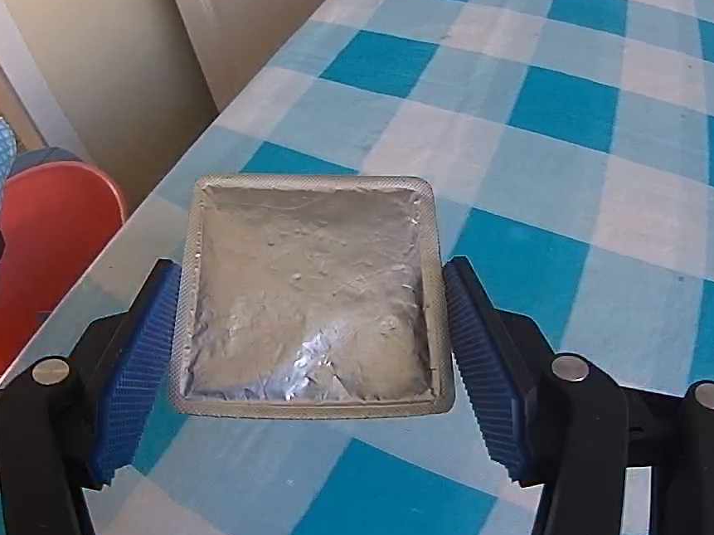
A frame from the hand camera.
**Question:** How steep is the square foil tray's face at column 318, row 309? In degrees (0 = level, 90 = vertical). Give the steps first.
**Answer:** Normal (right, down, forward): [0.05, -0.35, -0.94]
Up: [-0.10, -0.50, -0.86]
Result: 13°

